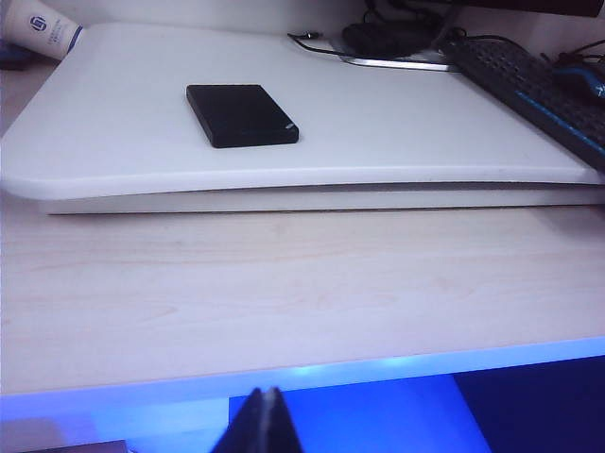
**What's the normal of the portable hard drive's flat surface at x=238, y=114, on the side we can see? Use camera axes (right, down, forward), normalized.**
x=0.10, y=-0.79, z=-0.60

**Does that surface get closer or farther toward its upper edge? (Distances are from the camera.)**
farther

